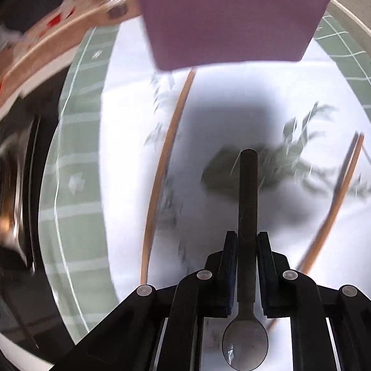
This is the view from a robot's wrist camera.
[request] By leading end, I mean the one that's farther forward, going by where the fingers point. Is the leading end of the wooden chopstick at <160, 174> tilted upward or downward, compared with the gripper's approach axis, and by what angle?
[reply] upward by 58 degrees
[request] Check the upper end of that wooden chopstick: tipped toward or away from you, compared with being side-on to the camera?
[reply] away from me
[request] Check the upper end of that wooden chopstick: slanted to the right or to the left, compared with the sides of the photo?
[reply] to the right
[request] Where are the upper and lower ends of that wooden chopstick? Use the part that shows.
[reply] <195, 68> and <143, 284>
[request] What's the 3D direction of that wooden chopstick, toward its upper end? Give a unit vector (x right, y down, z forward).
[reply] [0.19, -0.95, 0.23]
